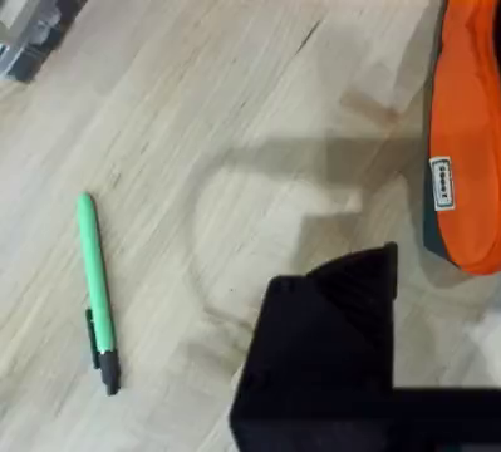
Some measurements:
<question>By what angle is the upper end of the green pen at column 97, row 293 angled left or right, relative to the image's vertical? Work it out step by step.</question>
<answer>Ends: upper column 85, row 192; lower column 109, row 395
Result: Left by 7 deg.</answer>
